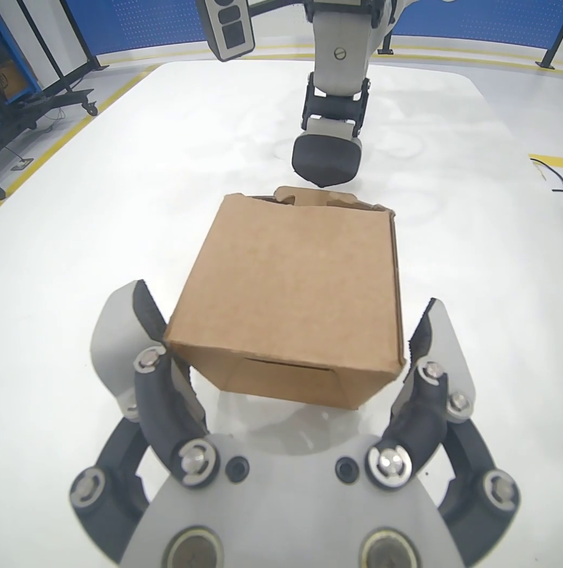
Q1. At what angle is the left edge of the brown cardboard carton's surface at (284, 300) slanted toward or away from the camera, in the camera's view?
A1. 5° away

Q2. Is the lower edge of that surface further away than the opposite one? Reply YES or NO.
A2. NO

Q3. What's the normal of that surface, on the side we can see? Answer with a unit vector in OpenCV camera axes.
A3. x=-0.08, y=-0.55, z=-0.83

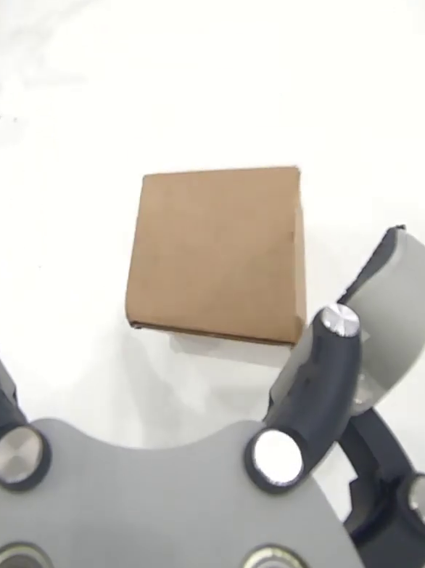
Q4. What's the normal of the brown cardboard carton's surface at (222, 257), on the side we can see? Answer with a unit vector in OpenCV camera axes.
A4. x=-0.19, y=-0.18, z=-0.97

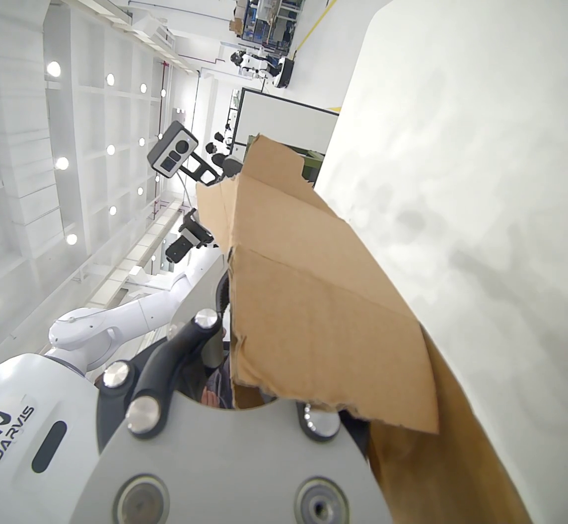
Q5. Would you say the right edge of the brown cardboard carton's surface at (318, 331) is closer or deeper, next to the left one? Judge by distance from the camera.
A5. deeper

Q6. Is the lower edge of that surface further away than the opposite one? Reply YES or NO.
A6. NO

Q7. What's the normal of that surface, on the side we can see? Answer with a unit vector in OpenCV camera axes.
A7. x=0.46, y=-0.58, z=-0.67

